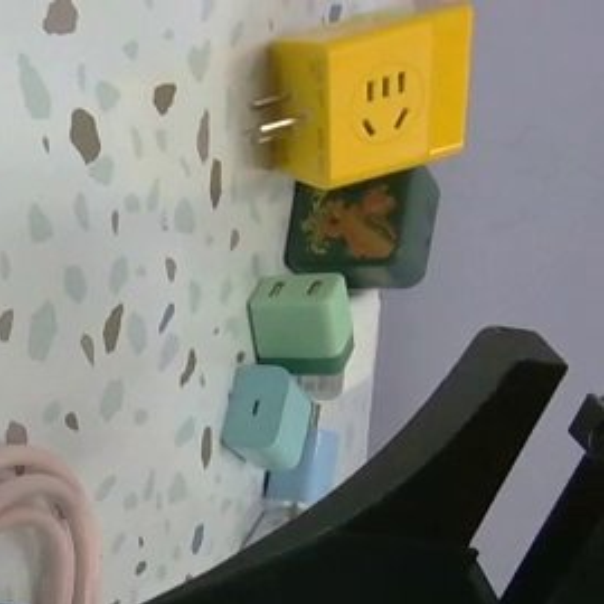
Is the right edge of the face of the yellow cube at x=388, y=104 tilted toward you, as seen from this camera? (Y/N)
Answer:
N
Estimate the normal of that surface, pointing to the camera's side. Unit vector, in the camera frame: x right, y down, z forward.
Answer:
[0.38, 0.26, -0.89]
